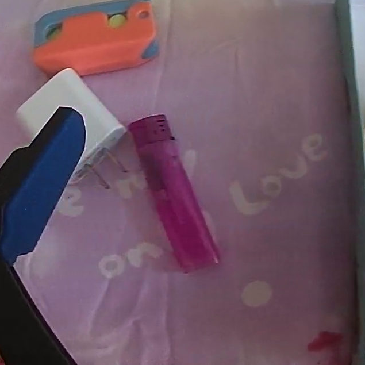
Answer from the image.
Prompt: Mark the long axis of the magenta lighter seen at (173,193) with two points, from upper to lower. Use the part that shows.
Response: (145,117) and (204,267)

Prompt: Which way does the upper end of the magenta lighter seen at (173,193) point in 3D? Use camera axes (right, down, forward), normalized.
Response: [-0.35, -0.94, 0.06]

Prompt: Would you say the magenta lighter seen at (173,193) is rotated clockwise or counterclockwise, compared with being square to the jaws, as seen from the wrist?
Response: Counterclockwise

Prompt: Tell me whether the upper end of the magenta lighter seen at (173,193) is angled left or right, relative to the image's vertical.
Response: Left

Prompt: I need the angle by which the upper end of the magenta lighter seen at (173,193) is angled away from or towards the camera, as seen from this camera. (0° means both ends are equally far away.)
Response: Away from the camera by 3°

